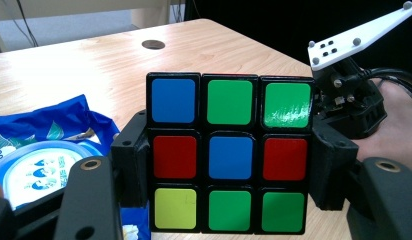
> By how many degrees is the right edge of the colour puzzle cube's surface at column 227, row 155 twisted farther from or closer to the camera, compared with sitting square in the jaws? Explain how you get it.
Normal (right, down, forward): [-0.02, 0.04, -1.00]
Line between the fingertips: [1.00, 0.00, 0.03]
Result: Closer by 3°
